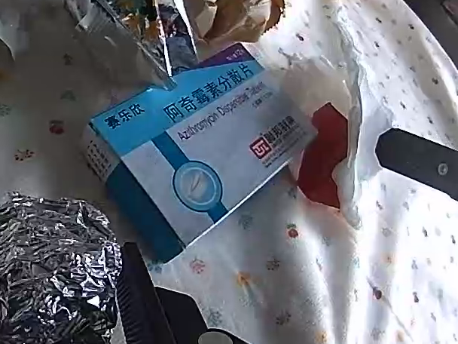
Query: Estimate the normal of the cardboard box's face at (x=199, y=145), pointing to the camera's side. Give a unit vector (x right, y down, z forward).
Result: [0.48, -0.43, -0.76]
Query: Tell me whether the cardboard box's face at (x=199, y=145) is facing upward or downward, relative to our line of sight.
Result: upward
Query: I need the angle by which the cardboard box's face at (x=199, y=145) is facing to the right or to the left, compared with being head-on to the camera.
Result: 29° to the right
